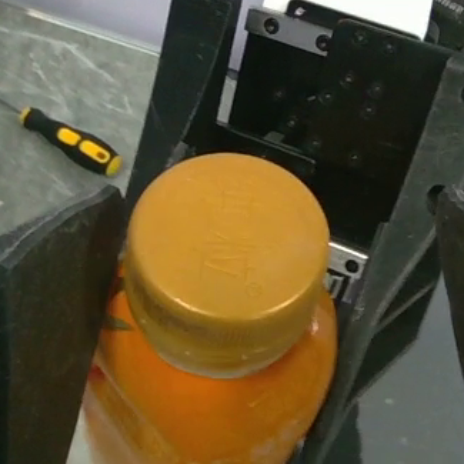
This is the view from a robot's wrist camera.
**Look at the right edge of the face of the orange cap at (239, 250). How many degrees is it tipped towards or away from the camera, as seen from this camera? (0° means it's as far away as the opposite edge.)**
Away by 6°.

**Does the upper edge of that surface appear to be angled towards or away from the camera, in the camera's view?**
Away.

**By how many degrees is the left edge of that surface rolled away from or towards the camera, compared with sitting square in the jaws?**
Towards by 10°.

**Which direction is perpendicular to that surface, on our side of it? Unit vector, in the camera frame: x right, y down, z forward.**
x=0.08, y=-0.55, z=-0.83

